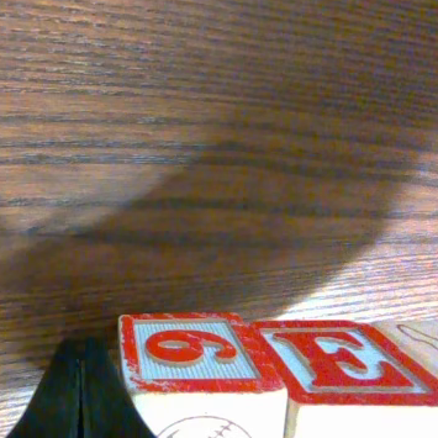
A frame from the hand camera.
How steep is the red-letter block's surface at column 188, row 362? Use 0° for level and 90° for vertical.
84 deg
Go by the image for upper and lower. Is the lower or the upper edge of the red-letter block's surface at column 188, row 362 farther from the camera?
upper
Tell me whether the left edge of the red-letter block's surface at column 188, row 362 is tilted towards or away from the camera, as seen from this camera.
towards
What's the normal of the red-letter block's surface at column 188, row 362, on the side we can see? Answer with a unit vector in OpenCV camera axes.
(0.10, -0.94, -0.33)
